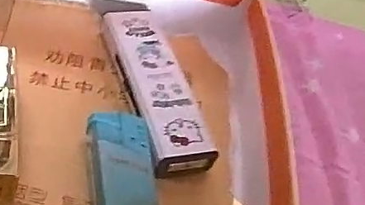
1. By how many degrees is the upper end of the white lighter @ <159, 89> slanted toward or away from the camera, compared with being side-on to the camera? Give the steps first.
Ends: upper <118, 4>; lower <194, 175>
Axis, lower to upper (right, down, forward): (-0.37, -0.76, 0.54)
Result: away from the camera by 36 deg
